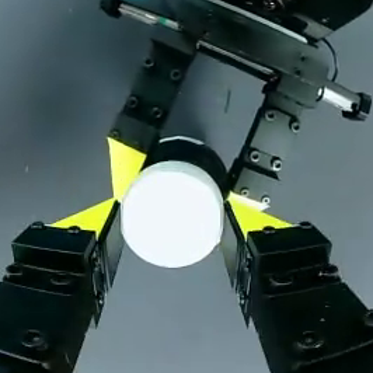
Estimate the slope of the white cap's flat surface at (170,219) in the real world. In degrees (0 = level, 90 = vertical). 4 deg.
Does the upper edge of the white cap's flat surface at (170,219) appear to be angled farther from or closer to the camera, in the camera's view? Closer.
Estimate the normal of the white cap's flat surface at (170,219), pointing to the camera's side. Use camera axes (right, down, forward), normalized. [0.04, 0.14, -0.99]
